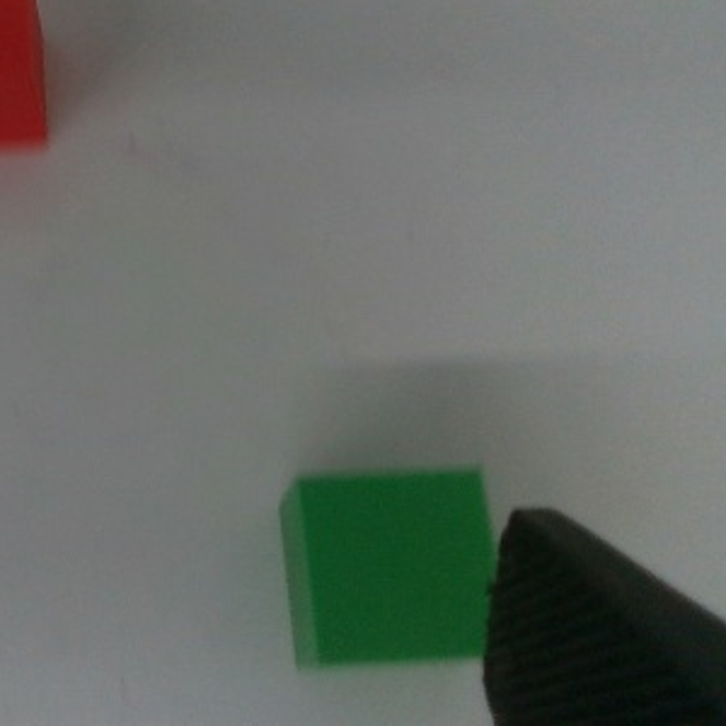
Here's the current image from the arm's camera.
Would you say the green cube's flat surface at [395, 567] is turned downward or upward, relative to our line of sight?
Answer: Up.
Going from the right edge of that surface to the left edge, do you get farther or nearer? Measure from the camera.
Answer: Nearer.
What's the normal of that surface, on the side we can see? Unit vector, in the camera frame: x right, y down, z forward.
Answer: x=0.12, y=-0.33, z=-0.94
